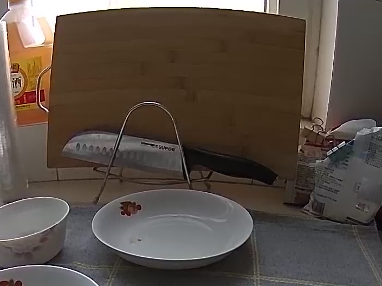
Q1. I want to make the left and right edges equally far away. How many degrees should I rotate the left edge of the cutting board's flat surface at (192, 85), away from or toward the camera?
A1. Turn it 3 deg toward the camera.

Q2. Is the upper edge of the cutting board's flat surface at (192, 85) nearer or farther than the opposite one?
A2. Farther.

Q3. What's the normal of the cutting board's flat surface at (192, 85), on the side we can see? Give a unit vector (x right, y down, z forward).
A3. x=-0.05, y=-0.07, z=-1.00

